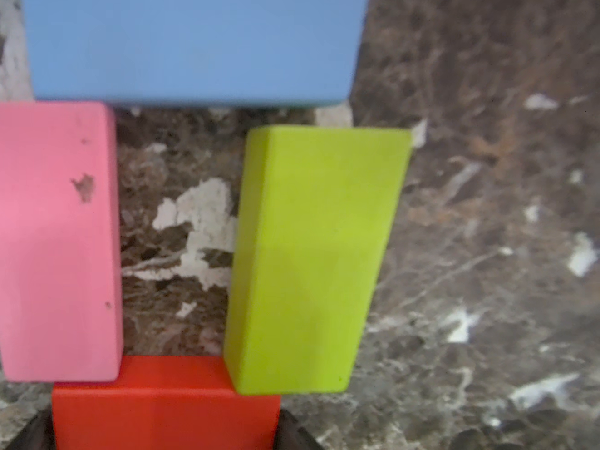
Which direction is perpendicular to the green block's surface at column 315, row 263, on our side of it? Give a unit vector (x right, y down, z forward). (0.42, 0.26, -0.87)
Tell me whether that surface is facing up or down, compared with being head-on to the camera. down
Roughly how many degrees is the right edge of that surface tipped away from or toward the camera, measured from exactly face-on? 29 degrees away
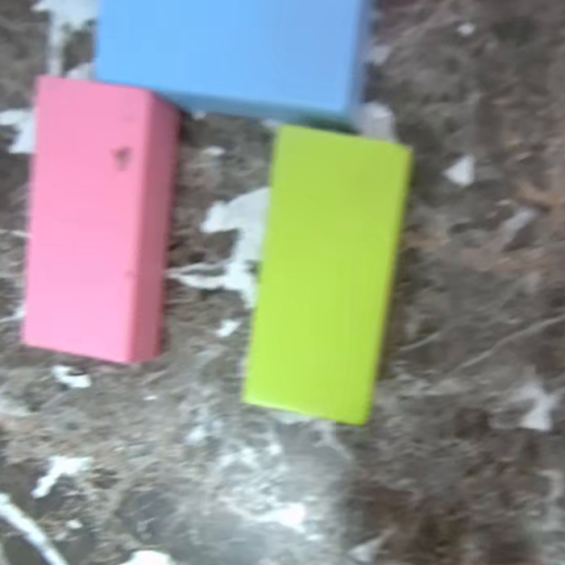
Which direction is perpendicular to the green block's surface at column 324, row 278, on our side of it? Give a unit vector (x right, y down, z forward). (-0.27, -0.03, -0.96)
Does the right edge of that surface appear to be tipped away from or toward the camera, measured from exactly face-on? toward
